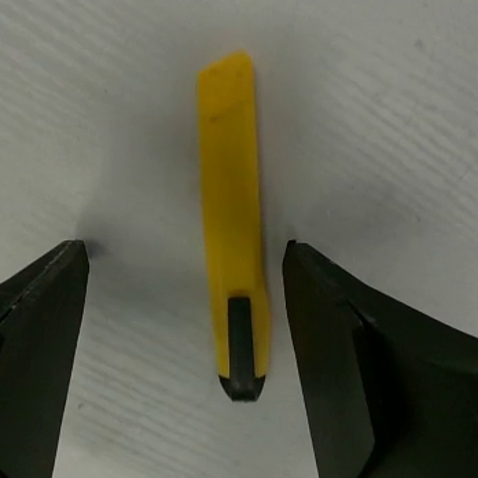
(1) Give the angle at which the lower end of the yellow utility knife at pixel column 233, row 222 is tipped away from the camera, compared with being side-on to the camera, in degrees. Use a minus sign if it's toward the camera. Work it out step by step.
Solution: Ends: lower column 244, row 400; upper column 222, row 53
Axis, upper to lower (right, down, forward): x=0.05, y=0.90, z=0.44
Result: 27
